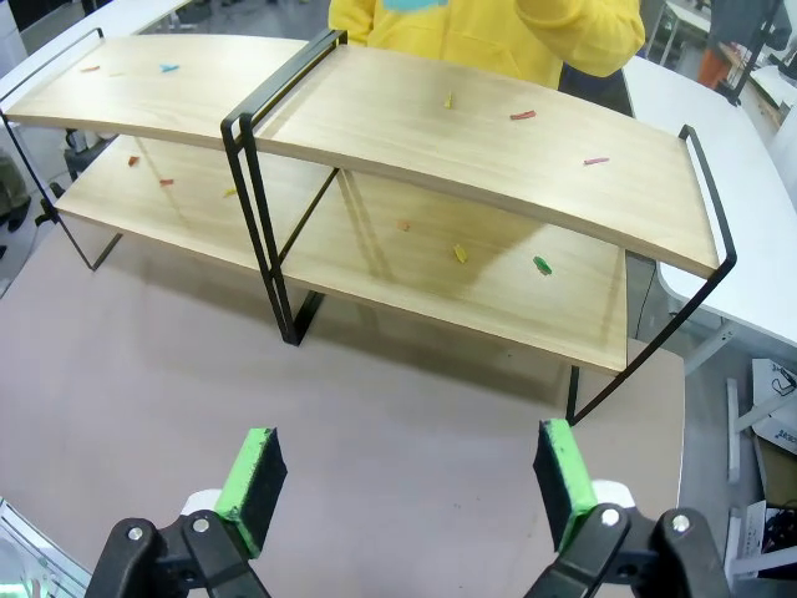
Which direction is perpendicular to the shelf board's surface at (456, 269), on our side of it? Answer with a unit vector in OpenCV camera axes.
(0.05, -0.52, -0.85)
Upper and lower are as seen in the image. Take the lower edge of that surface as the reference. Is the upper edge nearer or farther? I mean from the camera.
farther
